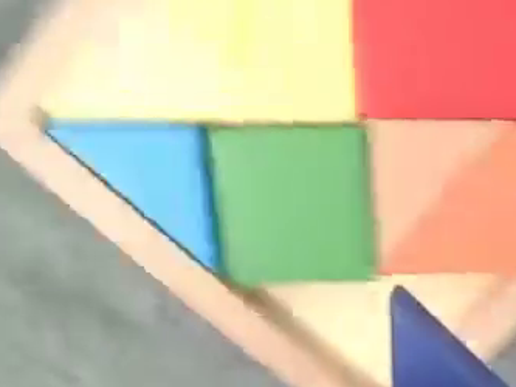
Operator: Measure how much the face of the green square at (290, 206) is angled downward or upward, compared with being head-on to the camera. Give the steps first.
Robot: Normal (right, down, forward): (-0.24, 0.14, -0.96)
Result: downward by 9°
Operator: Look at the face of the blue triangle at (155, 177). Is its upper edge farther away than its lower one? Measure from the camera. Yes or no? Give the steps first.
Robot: Normal (right, down, forward): (-0.28, 0.16, -0.95)
Result: no
